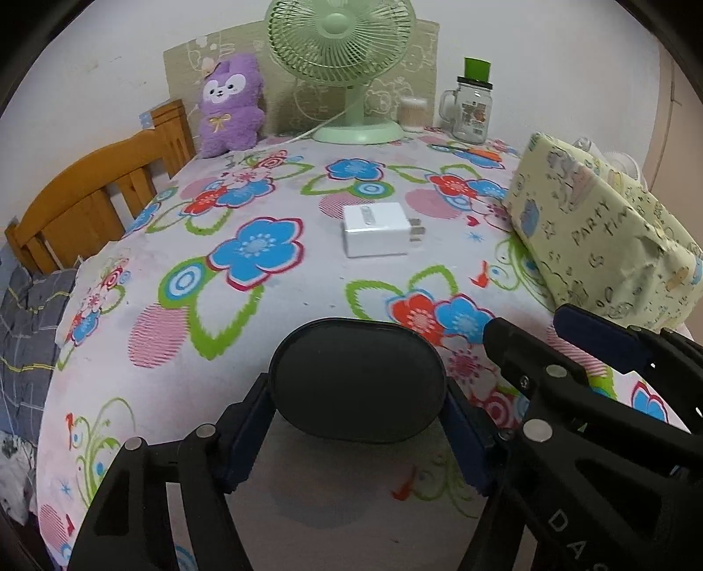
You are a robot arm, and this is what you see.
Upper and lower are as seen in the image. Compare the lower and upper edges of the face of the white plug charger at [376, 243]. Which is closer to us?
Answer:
the upper edge
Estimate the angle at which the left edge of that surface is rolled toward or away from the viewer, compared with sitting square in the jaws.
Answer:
4° toward the viewer
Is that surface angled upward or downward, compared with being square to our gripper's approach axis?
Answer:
downward
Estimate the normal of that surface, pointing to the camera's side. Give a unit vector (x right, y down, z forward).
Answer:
(0.07, 0.68, -0.73)
